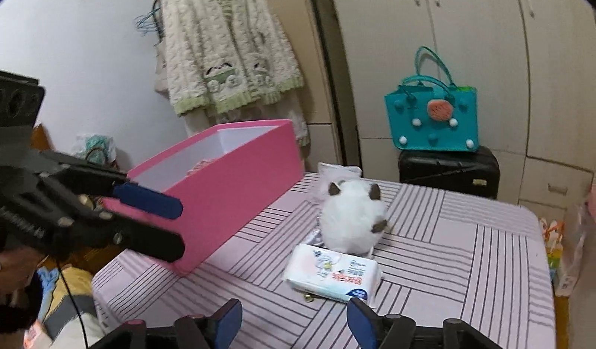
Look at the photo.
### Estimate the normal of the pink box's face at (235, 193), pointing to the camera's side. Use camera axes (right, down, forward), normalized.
(0.82, 0.09, -0.57)

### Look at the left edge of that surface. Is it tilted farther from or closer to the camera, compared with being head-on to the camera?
Closer to the camera

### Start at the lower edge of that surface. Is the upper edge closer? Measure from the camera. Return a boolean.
True

